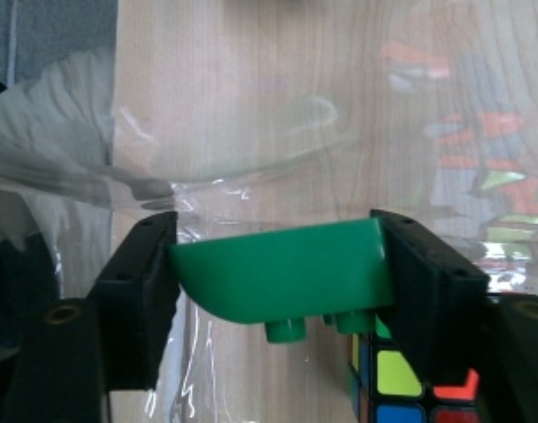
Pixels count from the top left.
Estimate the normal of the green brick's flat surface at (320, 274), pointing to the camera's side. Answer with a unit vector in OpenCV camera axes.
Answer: x=0.11, y=-0.05, z=-0.99
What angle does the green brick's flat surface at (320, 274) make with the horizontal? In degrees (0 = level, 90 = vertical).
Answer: 11 degrees
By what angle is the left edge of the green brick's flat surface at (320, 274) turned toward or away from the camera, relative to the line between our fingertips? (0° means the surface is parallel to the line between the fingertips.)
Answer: toward by 2 degrees
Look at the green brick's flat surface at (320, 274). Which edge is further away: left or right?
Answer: right
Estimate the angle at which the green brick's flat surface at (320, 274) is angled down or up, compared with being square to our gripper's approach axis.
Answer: up by 20 degrees
